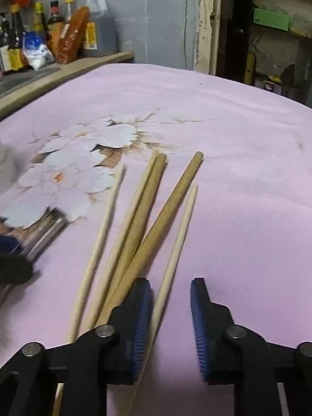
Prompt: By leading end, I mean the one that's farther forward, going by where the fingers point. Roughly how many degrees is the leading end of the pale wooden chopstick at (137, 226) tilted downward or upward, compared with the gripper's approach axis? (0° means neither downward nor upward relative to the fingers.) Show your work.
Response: Ends: upper (165, 154); lower (111, 299)
Axis, lower to upper (right, down, forward): [0.24, -0.71, 0.66]
Fingers: [0.05, -0.20, 0.98]
Result: Upward by 35°.

